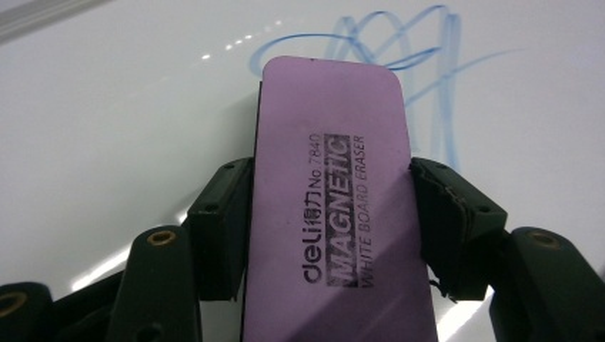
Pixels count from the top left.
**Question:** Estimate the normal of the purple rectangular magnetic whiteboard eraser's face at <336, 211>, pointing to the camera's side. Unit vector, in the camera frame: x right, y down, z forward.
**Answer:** x=0.10, y=-0.38, z=-0.92

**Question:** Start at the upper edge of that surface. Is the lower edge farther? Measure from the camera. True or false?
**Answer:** False

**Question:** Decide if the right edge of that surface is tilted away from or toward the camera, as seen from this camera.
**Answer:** Away

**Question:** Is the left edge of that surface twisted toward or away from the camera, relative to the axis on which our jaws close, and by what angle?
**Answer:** Toward by 6 degrees

